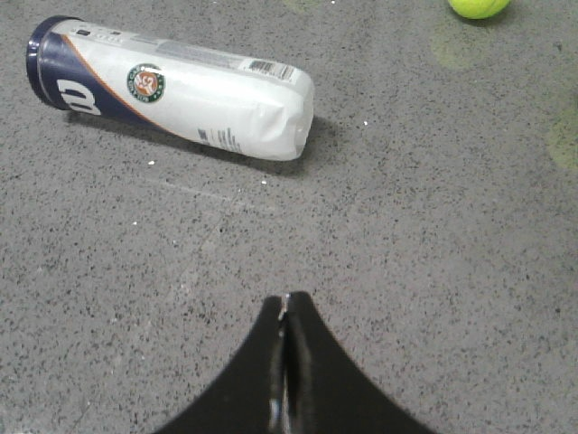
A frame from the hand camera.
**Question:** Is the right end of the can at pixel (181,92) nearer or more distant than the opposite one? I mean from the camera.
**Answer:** Nearer

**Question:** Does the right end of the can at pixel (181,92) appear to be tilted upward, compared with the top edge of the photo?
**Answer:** No

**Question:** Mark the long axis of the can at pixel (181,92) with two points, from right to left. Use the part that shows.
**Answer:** (311,123) and (26,56)

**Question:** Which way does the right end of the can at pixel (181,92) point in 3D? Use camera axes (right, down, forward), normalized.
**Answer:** (0.96, 0.26, -0.14)

